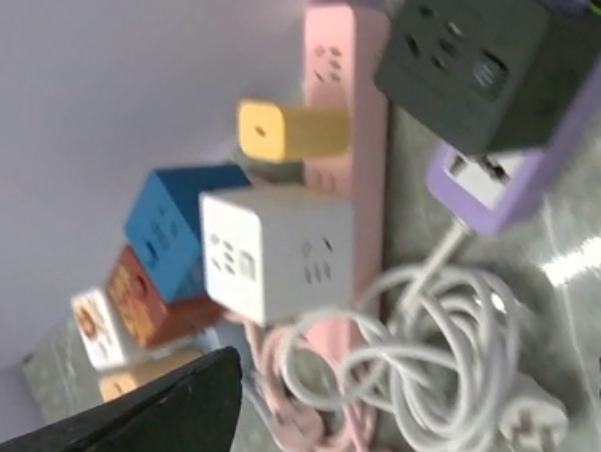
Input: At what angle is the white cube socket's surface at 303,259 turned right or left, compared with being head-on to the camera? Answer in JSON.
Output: {"direction": "right", "degrees": 33}
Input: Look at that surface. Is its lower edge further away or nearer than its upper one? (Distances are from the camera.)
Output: further away
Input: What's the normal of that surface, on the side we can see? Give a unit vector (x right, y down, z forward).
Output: x=0.53, y=0.17, z=-0.83
